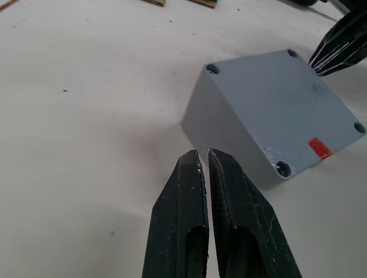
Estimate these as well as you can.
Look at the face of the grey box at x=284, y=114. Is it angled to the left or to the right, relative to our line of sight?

right

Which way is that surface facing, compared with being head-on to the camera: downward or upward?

up

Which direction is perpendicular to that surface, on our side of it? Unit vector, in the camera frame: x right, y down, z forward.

x=0.24, y=-0.47, z=-0.85

